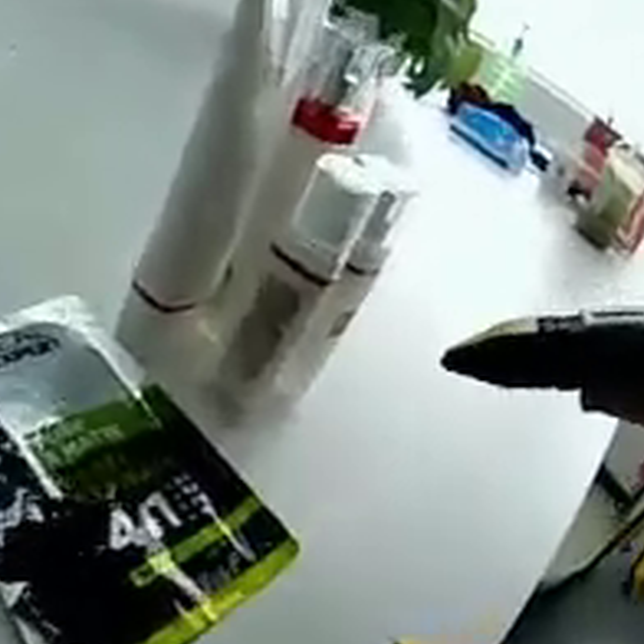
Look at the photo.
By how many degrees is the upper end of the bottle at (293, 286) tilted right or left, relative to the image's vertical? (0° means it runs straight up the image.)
29° right
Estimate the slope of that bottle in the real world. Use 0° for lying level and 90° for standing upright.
87°
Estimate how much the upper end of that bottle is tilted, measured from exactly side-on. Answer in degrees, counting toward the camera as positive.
24
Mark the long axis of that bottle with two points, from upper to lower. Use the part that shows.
(358, 161) and (221, 408)
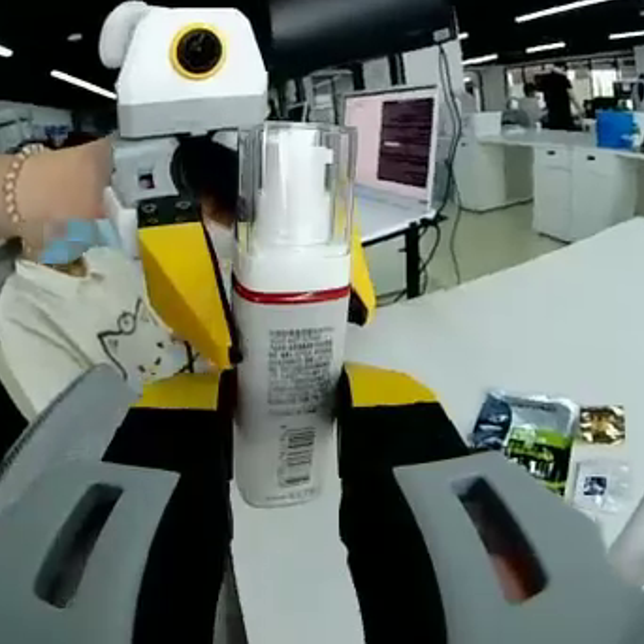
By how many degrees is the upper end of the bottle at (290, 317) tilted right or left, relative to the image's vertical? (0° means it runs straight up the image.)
2° right
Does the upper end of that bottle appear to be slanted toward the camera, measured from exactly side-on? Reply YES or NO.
YES
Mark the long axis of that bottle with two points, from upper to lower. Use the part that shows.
(297, 124) and (283, 507)
